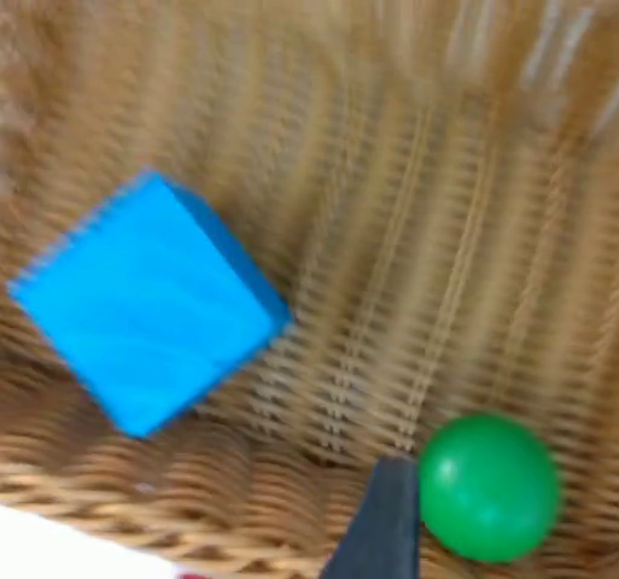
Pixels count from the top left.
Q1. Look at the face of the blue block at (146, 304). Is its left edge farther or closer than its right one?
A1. Farther

